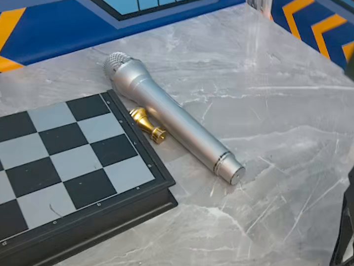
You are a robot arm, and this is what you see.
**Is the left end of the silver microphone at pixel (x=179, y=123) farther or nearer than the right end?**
Farther

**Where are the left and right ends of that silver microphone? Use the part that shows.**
(x=108, y=56) and (x=239, y=180)

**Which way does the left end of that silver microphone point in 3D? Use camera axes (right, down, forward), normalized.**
x=-0.61, y=-0.58, z=0.54

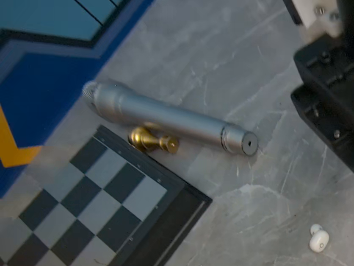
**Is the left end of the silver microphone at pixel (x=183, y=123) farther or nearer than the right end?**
Farther

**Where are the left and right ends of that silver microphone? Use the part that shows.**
(x=82, y=92) and (x=258, y=146)

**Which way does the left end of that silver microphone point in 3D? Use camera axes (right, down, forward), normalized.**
x=-0.63, y=-0.16, z=0.76

